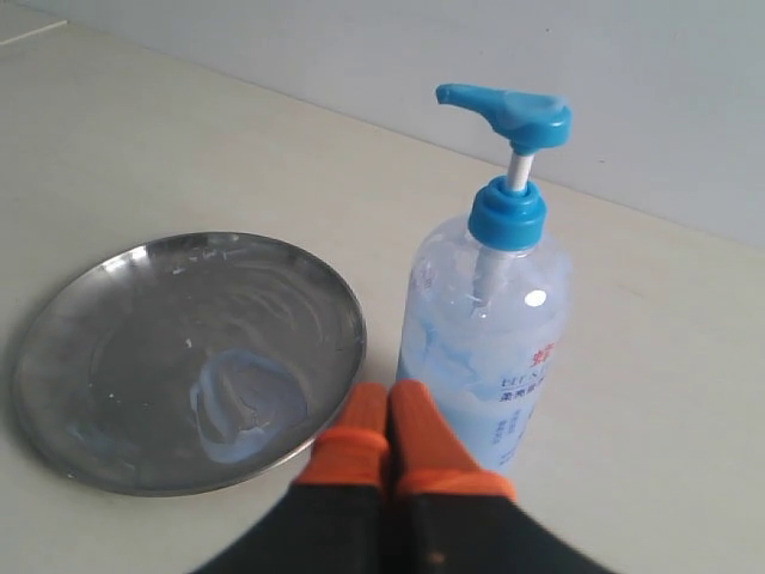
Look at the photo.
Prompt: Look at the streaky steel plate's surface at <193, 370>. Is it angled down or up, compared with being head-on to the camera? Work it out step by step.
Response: Normal (right, down, forward): (0.08, -0.71, -0.70)
Result: Up.

